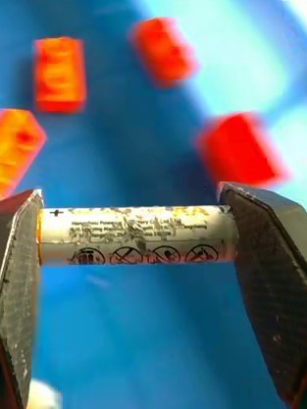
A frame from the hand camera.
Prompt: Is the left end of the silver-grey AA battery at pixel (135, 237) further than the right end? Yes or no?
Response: no

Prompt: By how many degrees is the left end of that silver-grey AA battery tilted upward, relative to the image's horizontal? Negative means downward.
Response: -3

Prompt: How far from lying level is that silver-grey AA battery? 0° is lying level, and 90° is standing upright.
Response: 6 deg

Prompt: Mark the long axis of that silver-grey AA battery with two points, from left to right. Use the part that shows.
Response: (38, 241) and (237, 232)

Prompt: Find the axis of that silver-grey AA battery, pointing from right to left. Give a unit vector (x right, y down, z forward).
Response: x=-0.98, y=0.05, z=-0.19

